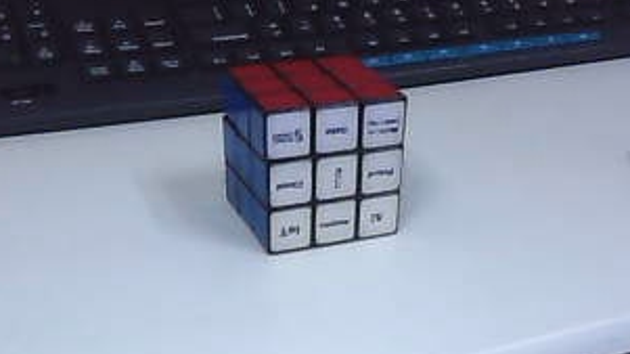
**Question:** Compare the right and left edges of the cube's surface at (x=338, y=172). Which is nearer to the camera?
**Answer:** the left edge

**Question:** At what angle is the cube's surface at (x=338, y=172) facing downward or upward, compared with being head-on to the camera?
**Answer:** 23° downward

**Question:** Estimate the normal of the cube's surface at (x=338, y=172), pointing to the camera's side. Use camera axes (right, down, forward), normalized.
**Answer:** [0.35, 0.37, -0.86]

